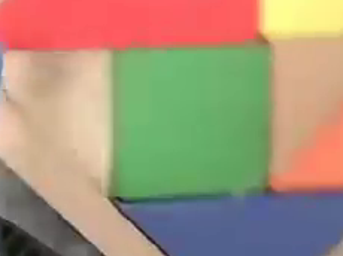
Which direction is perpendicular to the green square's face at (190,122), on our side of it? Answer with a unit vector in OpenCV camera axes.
(0.27, 0.17, -0.95)

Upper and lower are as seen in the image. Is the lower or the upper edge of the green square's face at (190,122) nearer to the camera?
upper

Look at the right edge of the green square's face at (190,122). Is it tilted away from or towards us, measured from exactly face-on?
away

